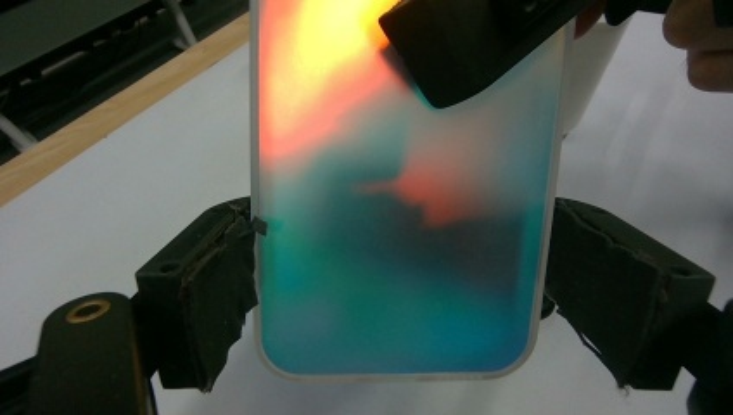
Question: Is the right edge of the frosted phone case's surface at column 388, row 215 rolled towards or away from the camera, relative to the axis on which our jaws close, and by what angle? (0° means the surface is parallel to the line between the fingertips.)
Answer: 0 degrees

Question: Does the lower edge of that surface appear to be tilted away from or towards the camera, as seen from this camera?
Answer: away

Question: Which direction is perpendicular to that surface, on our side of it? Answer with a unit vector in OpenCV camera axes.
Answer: (0.00, 0.20, -0.98)

